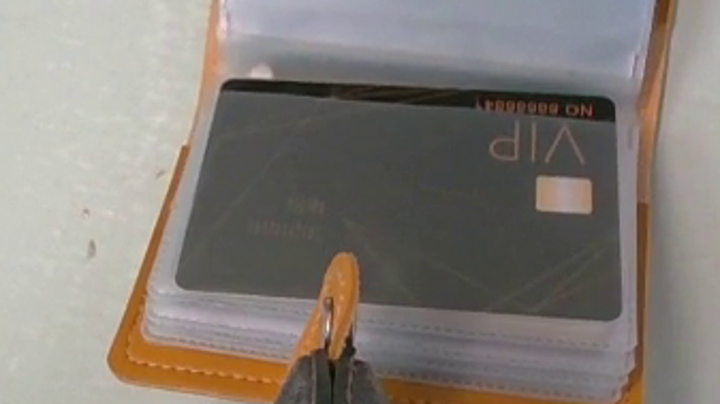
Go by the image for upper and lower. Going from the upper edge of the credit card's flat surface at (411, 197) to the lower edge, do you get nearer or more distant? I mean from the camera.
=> Nearer.
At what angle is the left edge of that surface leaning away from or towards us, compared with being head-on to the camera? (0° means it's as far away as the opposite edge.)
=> Away by 1 degree.
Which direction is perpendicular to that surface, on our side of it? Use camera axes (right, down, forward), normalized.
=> x=-0.06, y=-0.55, z=-0.84
